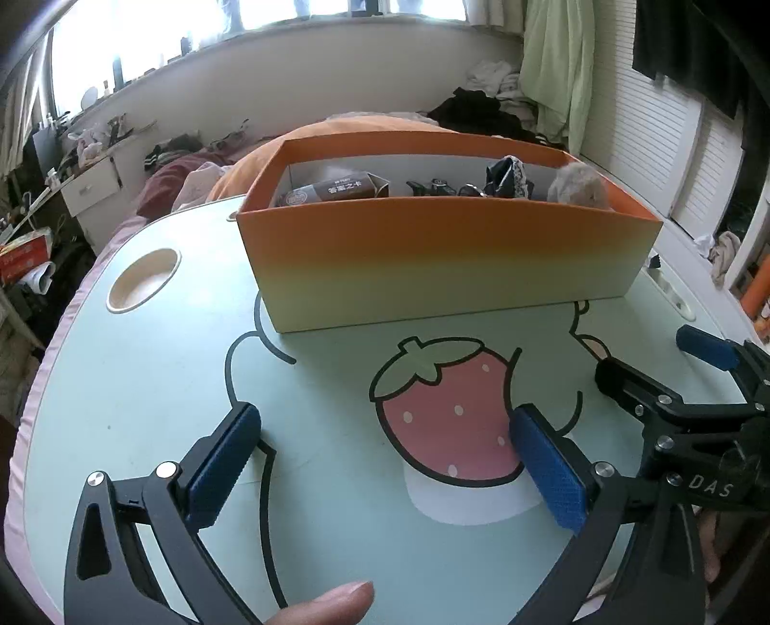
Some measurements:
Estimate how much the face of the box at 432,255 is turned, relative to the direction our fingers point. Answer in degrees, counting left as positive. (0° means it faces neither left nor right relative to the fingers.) -9
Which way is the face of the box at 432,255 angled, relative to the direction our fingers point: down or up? down
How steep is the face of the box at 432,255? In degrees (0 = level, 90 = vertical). 89°
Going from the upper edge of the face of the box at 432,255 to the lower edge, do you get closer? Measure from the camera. no
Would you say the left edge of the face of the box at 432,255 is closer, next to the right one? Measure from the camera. yes
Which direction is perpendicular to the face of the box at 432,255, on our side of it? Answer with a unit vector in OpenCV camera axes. x=0.15, y=0.71, z=-0.69
